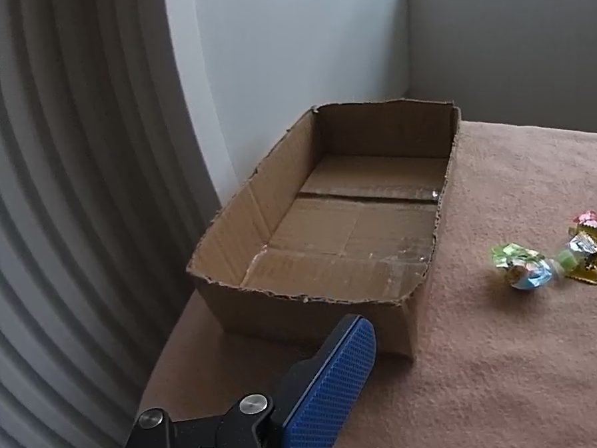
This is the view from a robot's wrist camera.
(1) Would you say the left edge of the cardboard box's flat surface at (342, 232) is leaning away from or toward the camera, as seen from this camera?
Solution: Away from the camera.
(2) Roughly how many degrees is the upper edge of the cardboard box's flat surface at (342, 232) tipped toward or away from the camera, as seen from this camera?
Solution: 50° away from the camera.
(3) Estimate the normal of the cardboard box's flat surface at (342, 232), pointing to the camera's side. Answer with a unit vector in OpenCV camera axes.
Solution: [-0.26, -0.77, -0.59]
